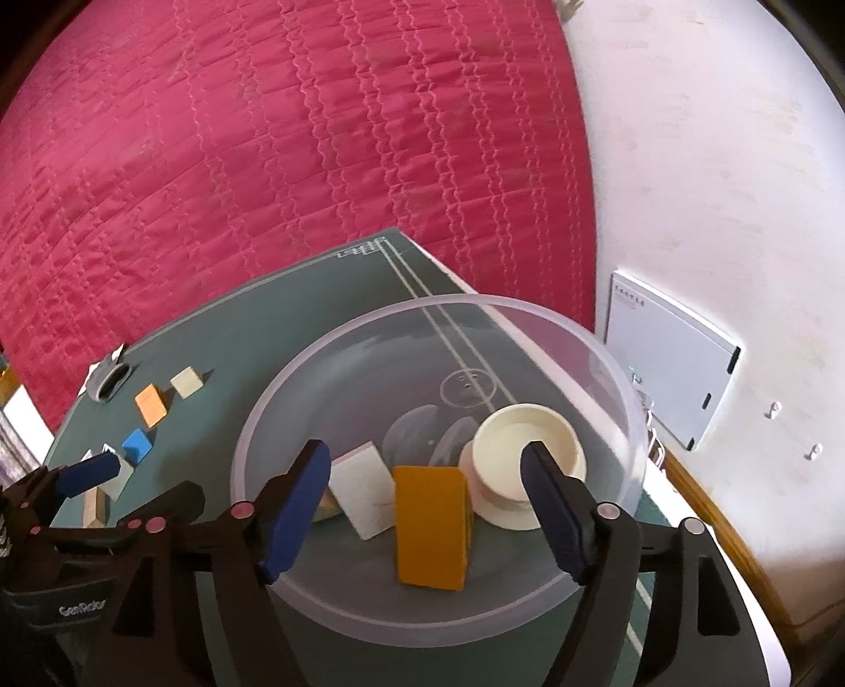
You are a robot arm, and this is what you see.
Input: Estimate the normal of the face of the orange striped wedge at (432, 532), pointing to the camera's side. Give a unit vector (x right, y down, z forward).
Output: (-0.26, -0.18, -0.95)
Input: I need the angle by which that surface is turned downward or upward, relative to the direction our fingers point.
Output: 23 degrees upward
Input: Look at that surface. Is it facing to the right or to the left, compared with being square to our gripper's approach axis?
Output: to the left
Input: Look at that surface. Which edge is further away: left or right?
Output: the left edge
